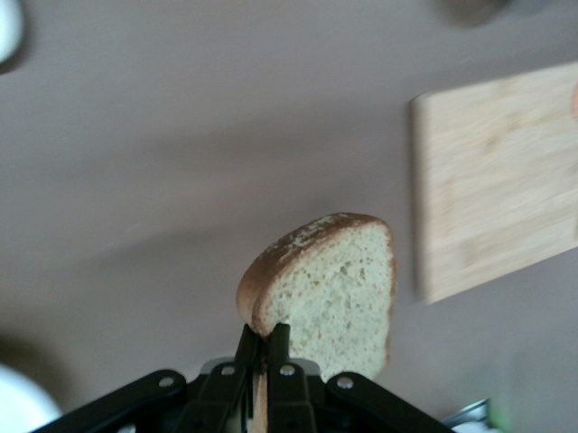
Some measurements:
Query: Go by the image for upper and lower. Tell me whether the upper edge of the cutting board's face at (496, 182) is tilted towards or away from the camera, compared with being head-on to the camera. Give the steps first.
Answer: Normal (right, down, forward): x=0.30, y=0.32, z=-0.90
Result: towards
